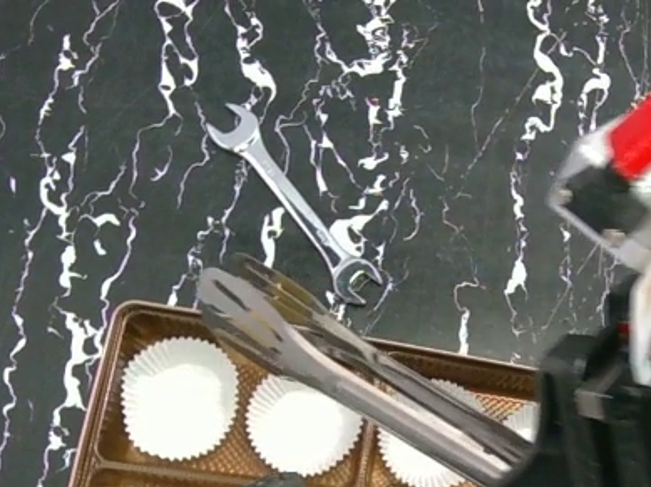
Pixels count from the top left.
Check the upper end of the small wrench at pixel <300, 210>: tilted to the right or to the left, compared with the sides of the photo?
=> Left.
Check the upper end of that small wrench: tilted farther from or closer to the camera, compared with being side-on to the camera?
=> Farther.
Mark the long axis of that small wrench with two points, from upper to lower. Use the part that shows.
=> <221, 109> and <371, 300>
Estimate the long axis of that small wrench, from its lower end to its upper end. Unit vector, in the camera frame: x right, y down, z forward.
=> x=-0.58, y=-0.75, z=0.31
